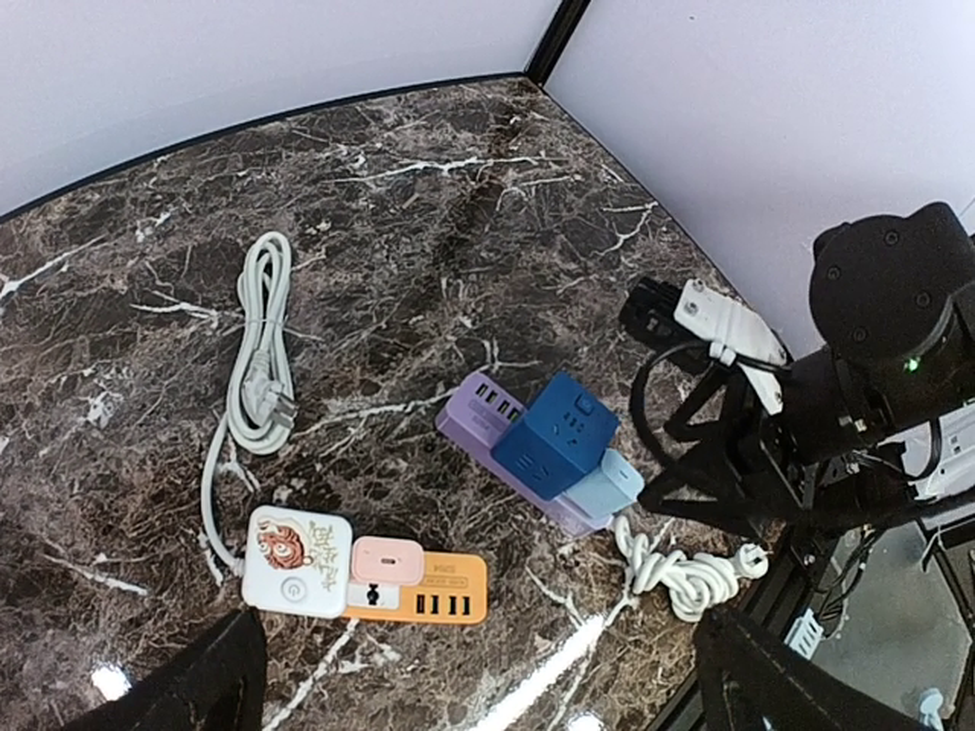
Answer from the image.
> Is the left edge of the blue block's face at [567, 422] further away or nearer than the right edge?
Nearer.
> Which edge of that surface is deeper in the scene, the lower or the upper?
Upper.
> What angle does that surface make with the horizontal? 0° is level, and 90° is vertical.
3 degrees.
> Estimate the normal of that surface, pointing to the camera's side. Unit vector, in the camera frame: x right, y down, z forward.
(0.35, -0.50, -0.79)
